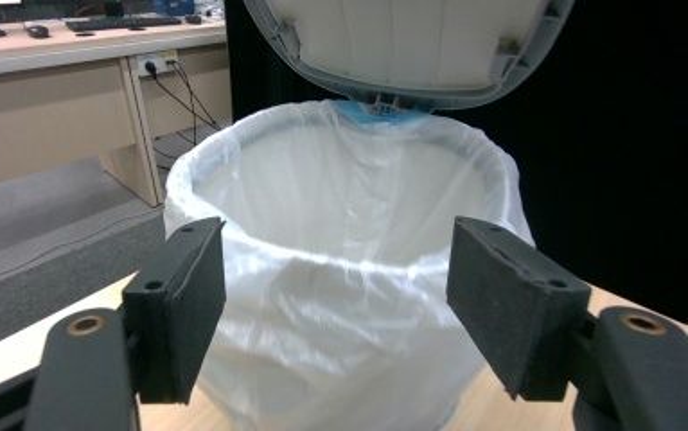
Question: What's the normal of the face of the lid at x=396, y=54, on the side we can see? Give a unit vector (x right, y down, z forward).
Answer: (-0.30, 0.88, -0.37)

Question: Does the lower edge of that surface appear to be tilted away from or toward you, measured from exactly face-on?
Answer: away

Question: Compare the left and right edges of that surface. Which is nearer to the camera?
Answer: right

